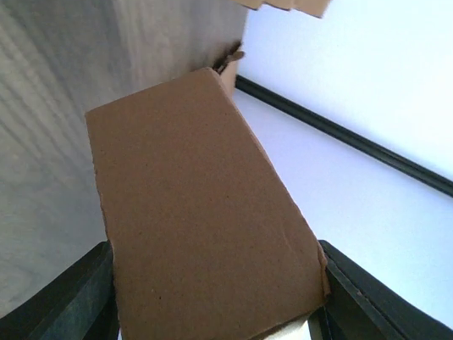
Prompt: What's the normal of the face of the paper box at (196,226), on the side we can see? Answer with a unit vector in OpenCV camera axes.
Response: (-0.07, -0.51, -0.85)

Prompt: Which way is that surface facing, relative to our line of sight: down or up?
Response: Up.

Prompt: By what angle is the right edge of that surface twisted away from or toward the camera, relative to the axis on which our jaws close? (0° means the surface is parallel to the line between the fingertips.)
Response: Toward the camera by 5°.

